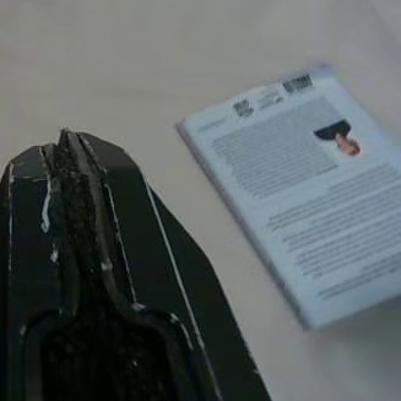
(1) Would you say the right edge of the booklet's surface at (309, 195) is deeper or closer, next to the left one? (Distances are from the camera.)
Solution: deeper
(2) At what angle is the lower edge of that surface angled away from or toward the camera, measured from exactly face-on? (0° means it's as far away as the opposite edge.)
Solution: 26 degrees toward the camera
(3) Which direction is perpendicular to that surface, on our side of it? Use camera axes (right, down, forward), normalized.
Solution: (0.13, -0.41, -0.90)
